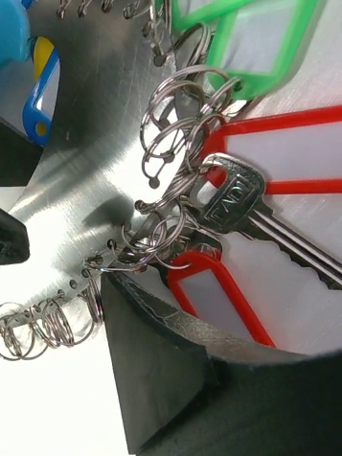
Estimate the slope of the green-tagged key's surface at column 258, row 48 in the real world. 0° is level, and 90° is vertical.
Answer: 1°
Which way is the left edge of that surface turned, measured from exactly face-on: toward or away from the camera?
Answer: Away
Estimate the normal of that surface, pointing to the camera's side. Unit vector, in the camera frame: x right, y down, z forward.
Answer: (-0.40, 0.19, -0.90)
